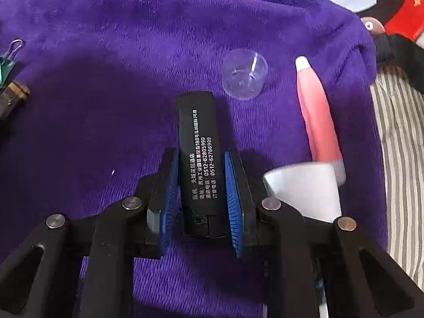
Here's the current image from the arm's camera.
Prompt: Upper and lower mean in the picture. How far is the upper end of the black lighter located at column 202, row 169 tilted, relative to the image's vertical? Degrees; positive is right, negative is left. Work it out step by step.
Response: Ends: upper column 197, row 91; lower column 207, row 246
Result: -4

